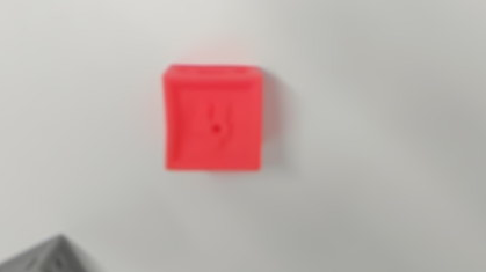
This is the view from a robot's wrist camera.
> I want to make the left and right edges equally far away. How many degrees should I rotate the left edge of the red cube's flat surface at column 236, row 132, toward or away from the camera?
Turn it away from the camera by 3 degrees
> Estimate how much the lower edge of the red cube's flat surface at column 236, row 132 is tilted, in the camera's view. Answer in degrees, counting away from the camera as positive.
6
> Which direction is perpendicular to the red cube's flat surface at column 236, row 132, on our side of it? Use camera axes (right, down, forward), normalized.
x=0.06, y=0.11, z=-0.99
